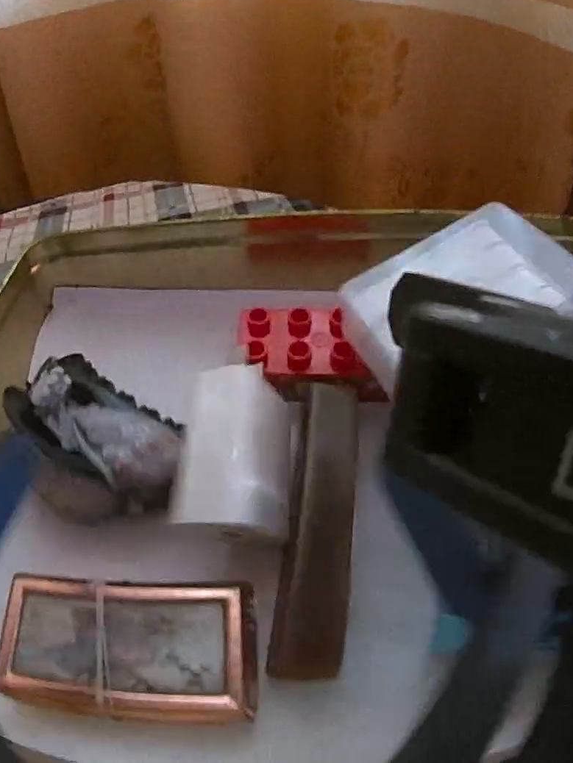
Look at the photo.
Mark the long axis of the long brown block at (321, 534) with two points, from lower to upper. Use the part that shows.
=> (298, 681) and (334, 383)
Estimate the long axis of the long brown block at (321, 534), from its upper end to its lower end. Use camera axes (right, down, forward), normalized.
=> x=-0.10, y=0.80, z=-0.59
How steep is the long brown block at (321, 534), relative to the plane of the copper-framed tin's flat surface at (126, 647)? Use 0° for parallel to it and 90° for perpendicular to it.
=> 7 deg.
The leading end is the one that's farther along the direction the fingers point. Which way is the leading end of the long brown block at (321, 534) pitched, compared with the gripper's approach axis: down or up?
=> Up.
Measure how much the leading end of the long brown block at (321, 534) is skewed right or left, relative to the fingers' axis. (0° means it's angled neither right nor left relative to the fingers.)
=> Right by 15 deg.
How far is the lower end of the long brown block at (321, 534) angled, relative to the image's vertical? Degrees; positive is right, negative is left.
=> -7
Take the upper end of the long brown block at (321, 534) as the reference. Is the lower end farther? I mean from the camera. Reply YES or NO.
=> NO
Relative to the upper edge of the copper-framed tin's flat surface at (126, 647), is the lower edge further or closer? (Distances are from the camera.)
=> Closer.
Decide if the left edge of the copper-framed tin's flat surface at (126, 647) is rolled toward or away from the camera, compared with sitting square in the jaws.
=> Away from the camera.
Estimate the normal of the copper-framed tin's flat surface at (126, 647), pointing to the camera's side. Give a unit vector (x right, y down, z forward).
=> x=-0.01, y=-0.69, z=-0.73
